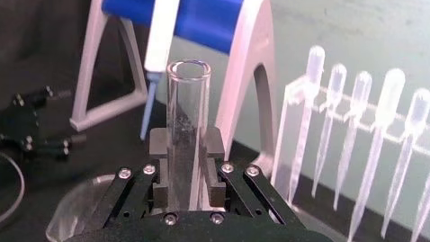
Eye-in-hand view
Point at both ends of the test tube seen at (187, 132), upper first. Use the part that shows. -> (191, 61) and (184, 211)
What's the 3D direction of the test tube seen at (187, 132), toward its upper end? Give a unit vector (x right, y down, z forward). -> x=0.08, y=-0.88, z=-0.47
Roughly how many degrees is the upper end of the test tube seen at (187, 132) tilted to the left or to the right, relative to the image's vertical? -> to the right by 3°
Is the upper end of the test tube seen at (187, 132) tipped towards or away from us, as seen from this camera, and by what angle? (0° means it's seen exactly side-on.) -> towards us by 31°
